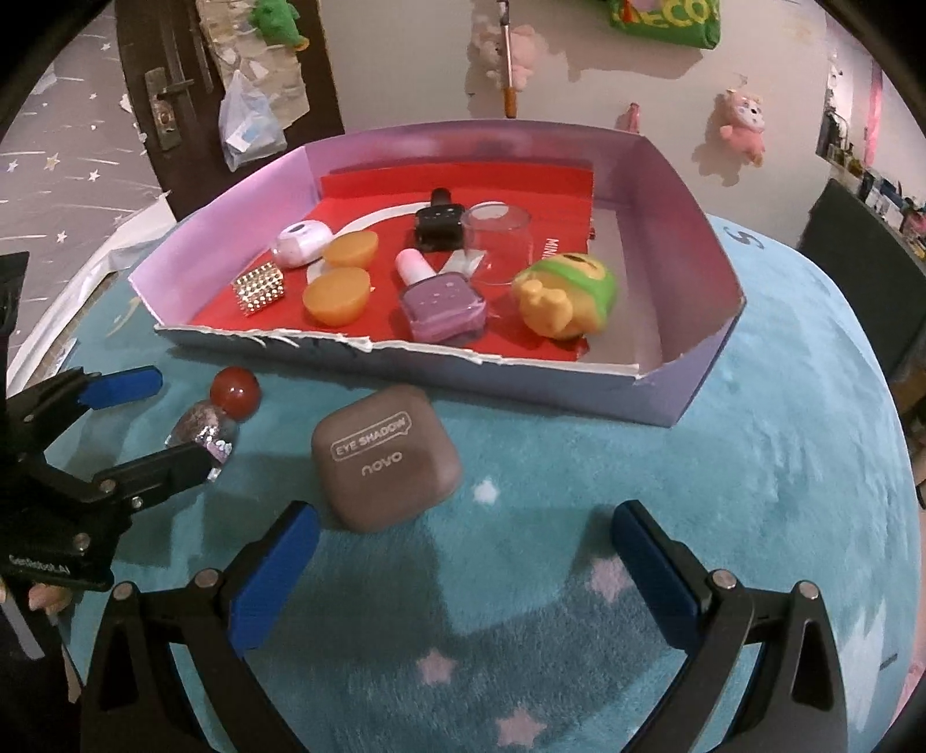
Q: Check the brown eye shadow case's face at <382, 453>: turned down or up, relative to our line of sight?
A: up
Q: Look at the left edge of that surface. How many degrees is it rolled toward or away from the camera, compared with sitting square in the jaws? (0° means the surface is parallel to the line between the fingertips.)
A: 3° away
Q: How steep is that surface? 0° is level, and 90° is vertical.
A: 4°
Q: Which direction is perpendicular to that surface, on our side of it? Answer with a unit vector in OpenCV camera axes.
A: x=-0.06, y=-0.58, z=-0.81
